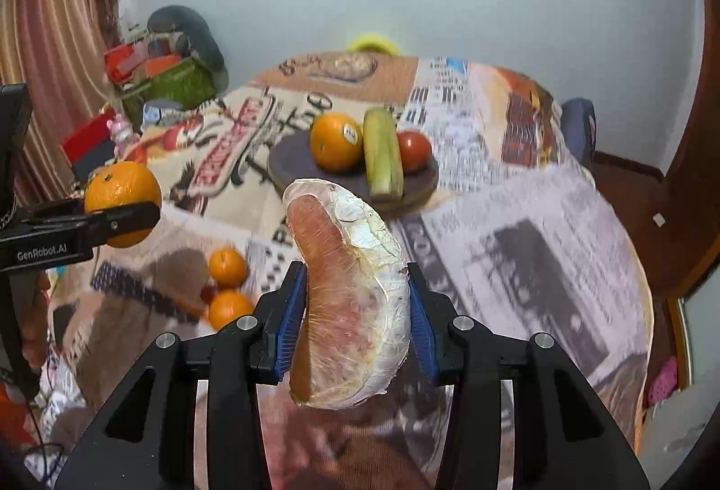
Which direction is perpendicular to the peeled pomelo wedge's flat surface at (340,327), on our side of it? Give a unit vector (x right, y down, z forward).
x=-0.41, y=-0.24, z=-0.88
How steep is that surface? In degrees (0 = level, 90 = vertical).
29 deg.
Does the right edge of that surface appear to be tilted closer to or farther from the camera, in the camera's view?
Closer.
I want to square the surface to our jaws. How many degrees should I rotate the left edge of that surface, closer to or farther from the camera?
Turn it closer to the camera by 26 deg.
